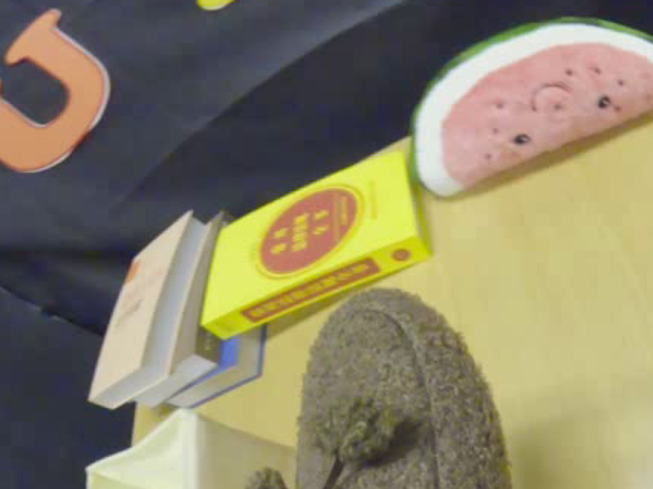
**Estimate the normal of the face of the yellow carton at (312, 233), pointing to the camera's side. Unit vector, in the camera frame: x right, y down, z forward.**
x=-0.51, y=-0.60, z=-0.62

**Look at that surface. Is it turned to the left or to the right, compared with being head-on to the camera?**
Left.

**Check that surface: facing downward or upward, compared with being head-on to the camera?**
Up.

